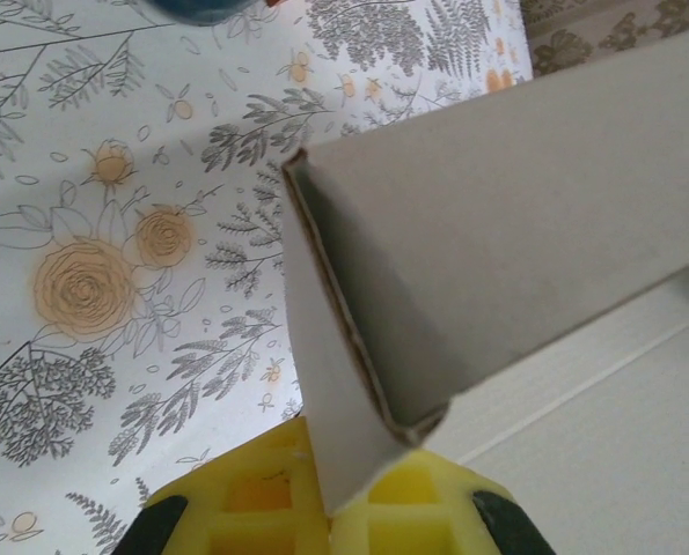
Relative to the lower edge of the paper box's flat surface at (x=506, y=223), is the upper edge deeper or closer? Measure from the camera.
Deeper
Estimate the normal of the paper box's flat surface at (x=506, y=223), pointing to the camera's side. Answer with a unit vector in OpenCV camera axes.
[0.00, -0.54, -0.84]
